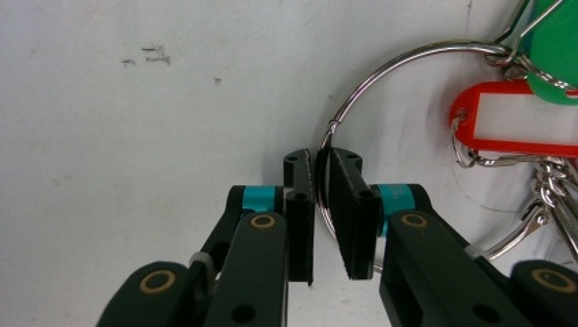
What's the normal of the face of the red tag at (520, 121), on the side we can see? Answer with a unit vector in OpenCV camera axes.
[-0.26, 0.16, -0.95]
